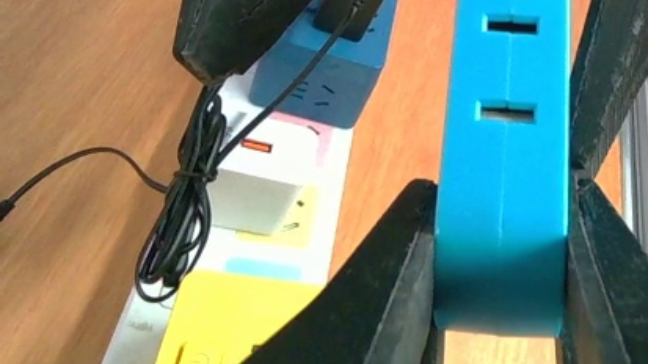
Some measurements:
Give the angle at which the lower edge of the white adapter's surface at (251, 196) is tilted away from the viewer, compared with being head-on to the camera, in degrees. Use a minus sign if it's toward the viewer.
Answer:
62
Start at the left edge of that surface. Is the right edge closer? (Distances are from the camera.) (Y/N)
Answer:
Y
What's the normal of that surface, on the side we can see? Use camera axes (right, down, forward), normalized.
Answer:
(-0.13, 0.86, -0.49)
